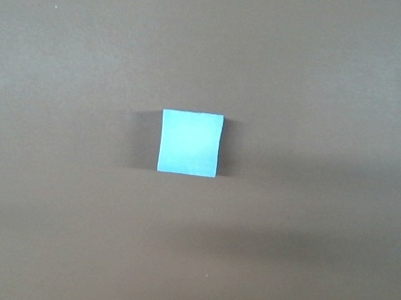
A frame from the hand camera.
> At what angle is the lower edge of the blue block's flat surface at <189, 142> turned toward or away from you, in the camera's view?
away from me by 4°
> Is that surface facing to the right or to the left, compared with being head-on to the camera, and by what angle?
to the right by 3°
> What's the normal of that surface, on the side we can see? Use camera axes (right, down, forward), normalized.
[0.08, 0.09, -0.99]
